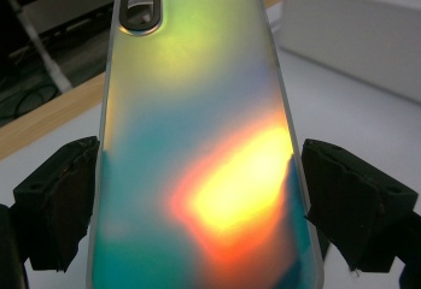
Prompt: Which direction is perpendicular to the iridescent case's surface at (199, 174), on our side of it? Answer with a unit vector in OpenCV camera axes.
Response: x=0.00, y=-0.26, z=-0.96

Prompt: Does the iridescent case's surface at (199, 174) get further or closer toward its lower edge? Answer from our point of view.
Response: closer

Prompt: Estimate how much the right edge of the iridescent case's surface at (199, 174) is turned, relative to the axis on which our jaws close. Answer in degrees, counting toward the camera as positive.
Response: 7

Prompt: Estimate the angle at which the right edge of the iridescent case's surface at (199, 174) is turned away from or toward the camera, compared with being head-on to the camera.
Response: toward the camera by 2°

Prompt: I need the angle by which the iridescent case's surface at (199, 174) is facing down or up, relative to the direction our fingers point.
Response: up by 33°

